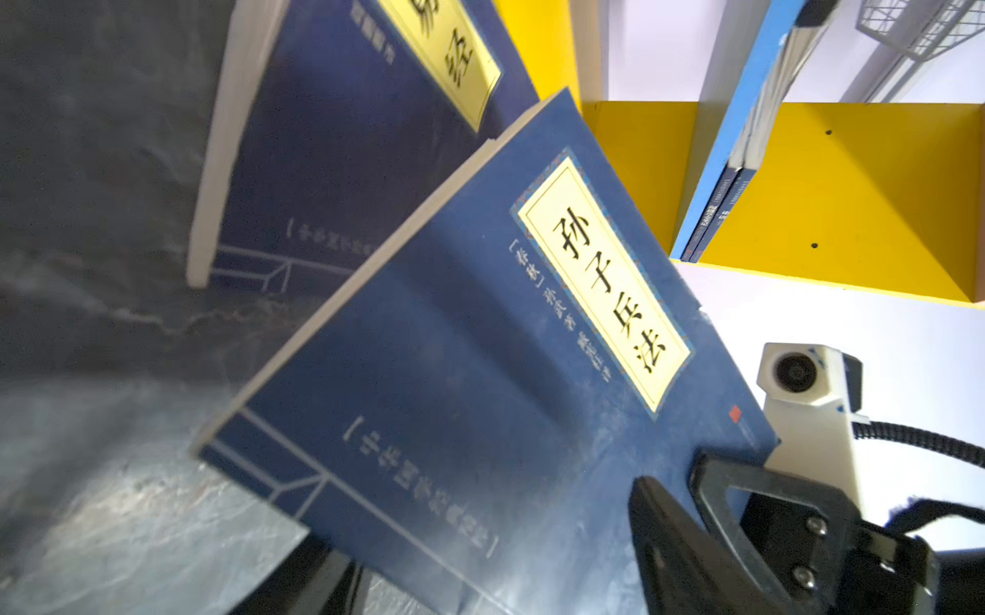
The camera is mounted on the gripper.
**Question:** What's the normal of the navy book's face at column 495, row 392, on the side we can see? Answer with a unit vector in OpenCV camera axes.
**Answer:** (0.60, 0.01, -0.80)

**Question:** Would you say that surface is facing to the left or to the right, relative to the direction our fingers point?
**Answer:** right

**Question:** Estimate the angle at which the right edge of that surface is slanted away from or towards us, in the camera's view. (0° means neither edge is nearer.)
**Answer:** 38 deg away

